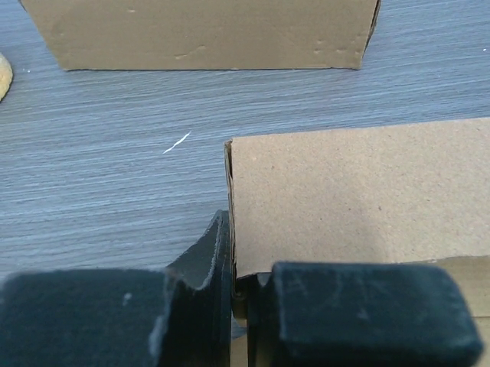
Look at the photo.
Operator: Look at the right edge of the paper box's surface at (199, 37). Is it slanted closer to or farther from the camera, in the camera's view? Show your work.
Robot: Normal (right, down, forward): (-0.09, 0.84, -0.54)
Result: closer to the camera
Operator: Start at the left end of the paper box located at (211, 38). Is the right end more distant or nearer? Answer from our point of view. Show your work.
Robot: Ends: right (374, 37); left (33, 41)
Axis, left to right (right, down, forward): (0.99, 0.04, -0.10)
Result: nearer
